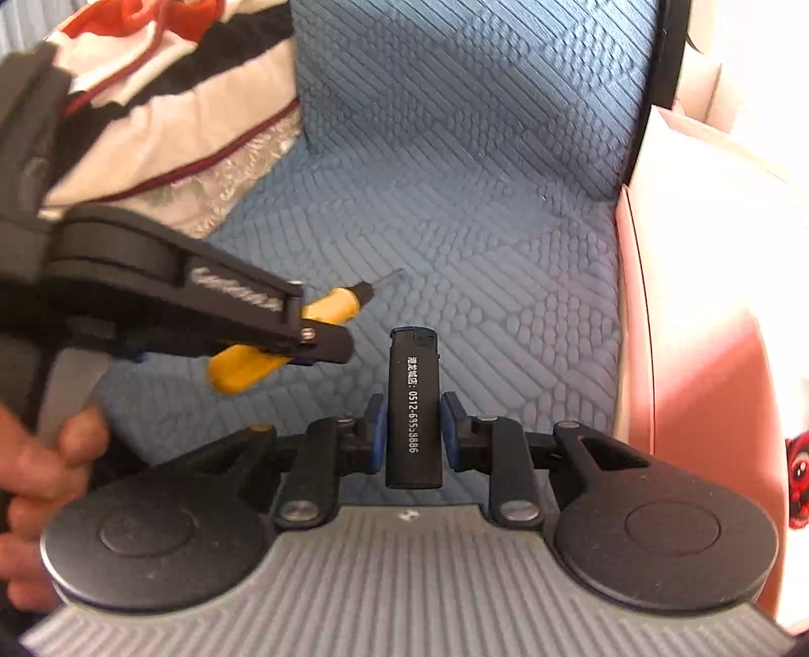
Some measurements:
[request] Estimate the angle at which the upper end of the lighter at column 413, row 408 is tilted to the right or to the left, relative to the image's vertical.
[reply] to the right by 2°
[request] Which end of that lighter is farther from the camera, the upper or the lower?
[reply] the upper end
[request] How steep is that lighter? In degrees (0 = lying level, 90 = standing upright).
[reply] 5°
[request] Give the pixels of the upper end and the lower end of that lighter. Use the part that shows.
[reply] column 415, row 326 and column 410, row 490
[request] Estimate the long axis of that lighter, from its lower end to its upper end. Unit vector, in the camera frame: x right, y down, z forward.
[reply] x=0.04, y=-0.87, z=0.49
